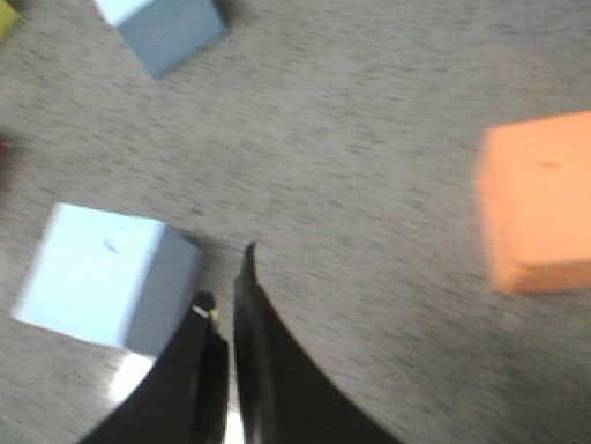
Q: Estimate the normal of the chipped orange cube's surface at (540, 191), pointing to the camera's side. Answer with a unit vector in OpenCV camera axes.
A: [-0.17, -0.29, -0.94]
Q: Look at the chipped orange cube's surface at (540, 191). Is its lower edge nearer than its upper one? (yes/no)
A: Yes.
